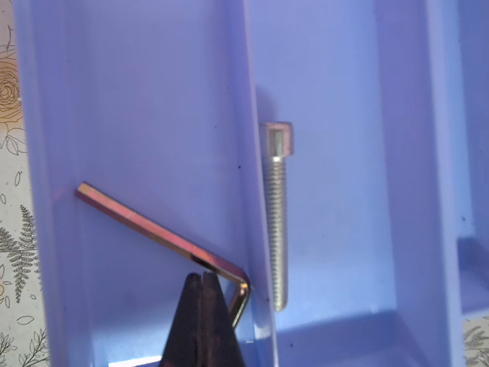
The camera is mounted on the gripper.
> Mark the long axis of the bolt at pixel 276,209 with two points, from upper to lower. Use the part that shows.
273,122 and 280,311
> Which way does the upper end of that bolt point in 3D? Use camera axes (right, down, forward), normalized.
[-0.04, -0.96, -0.28]
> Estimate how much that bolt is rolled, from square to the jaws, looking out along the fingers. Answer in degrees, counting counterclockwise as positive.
4
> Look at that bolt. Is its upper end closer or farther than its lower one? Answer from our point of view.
Closer
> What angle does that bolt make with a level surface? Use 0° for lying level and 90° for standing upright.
4 deg
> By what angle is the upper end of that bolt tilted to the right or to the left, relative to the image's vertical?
2 deg left
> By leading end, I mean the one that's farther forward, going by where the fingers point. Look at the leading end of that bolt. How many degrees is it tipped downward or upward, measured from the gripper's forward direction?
68 deg up
